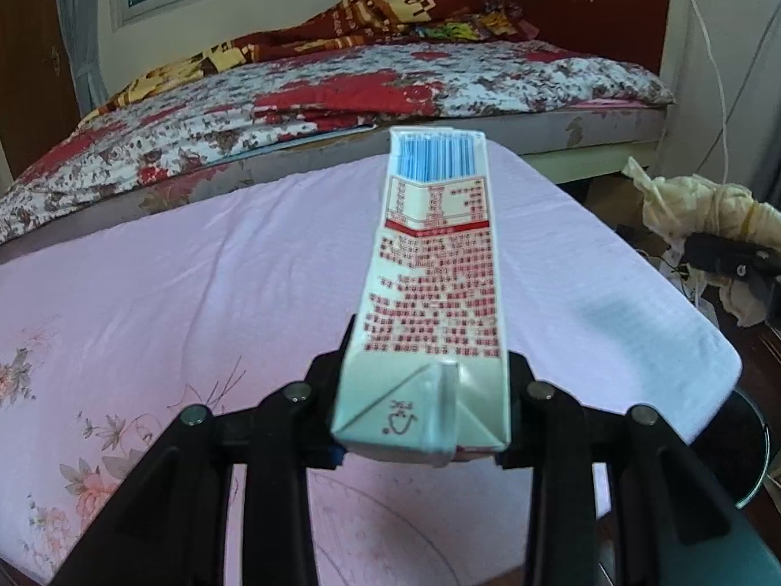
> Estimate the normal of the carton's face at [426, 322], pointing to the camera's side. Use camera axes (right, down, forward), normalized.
x=-0.06, y=-0.52, z=-0.85
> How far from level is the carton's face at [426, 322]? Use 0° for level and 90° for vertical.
11 deg
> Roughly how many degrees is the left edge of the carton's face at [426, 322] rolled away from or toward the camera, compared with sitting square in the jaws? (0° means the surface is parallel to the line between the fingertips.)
0 deg
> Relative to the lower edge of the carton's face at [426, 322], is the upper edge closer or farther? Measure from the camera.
farther
